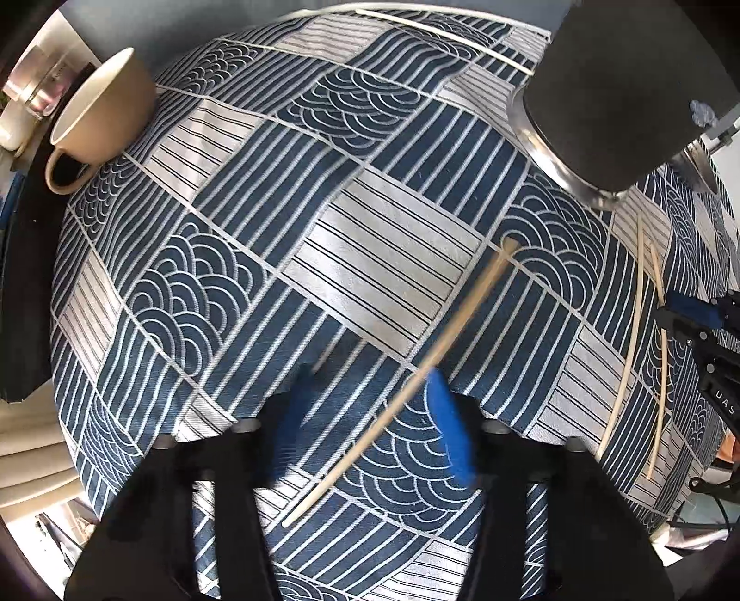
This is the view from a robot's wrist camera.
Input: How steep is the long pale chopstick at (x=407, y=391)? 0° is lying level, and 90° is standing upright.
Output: 0°.
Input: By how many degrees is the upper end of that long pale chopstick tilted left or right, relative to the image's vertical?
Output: Right by 39°.
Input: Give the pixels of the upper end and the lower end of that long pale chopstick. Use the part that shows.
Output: (x=513, y=239) and (x=282, y=526)
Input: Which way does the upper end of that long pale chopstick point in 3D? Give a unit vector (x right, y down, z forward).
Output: [0.62, -0.77, 0.13]
